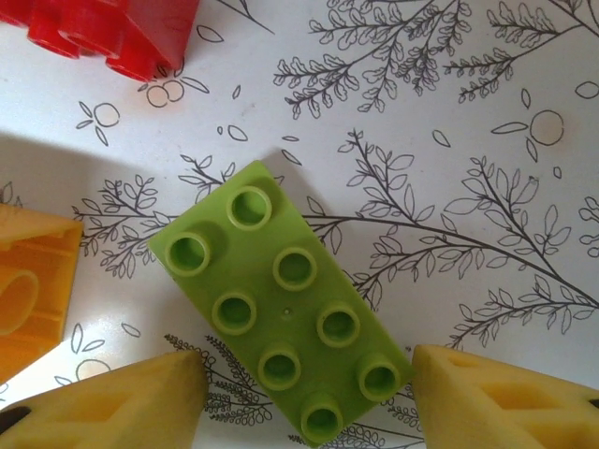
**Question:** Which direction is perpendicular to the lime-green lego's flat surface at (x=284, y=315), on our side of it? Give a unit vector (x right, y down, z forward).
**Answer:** x=0.08, y=0.11, z=-0.99

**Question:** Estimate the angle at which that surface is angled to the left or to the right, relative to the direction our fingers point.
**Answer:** To the right by 5°

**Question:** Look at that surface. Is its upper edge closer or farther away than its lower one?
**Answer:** Closer

